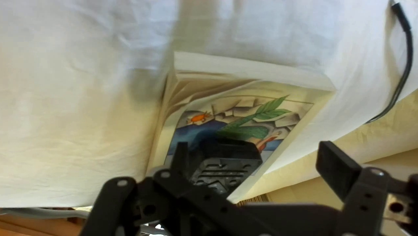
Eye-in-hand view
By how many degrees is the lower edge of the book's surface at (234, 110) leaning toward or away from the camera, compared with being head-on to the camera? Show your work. Normal (right, down, forward): (0.26, 0.72, -0.64)
Result: away from the camera by 48°
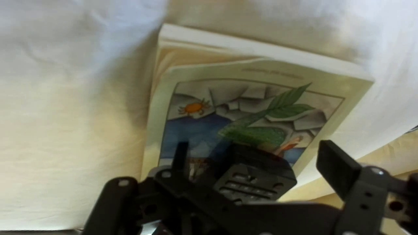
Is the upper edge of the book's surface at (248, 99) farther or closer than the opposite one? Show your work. Normal (right, down, forward): (0.18, 0.67, -0.72)
Result: closer
